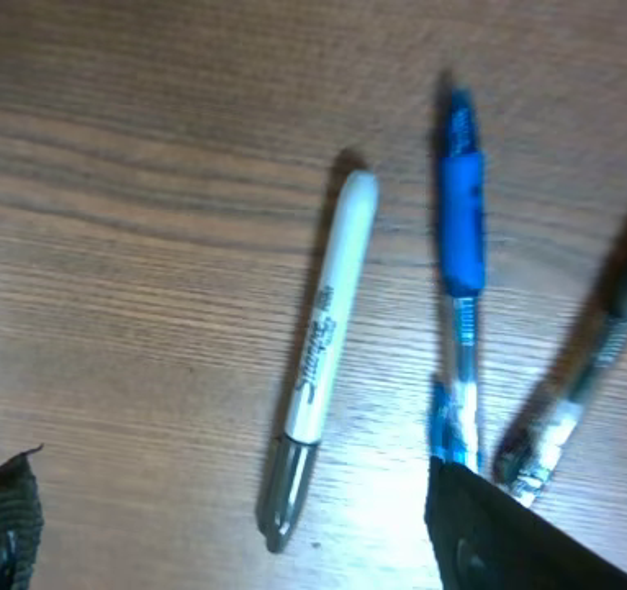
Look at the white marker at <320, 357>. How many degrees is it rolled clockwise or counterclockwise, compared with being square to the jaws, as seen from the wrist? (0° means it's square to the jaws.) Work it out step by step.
Ends: upper <366, 172>; lower <272, 551>
Axis, lower to upper (right, down, forward): [0.22, -0.94, -0.27]
Fingers: [-0.12, -0.42, 0.90]
Result: 10° clockwise
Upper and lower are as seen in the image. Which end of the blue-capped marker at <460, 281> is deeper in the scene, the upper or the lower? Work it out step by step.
Ends: upper <463, 89>; lower <456, 470>
Axis, lower to upper (right, down, forward): [-0.09, -0.92, -0.39]
Result: lower
